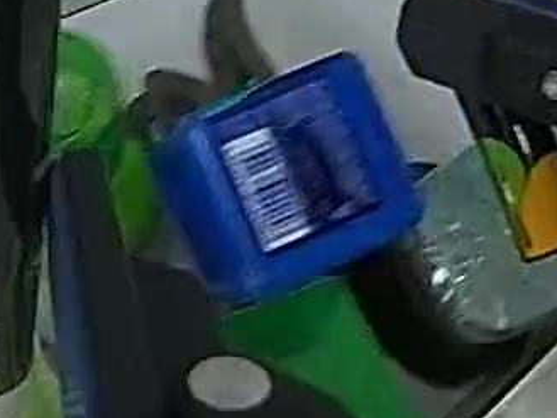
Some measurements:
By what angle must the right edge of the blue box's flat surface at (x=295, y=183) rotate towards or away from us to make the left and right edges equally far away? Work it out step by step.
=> Normal (right, down, forward): [0.30, -0.14, -0.94]
Result: turn it towards us by 18 degrees
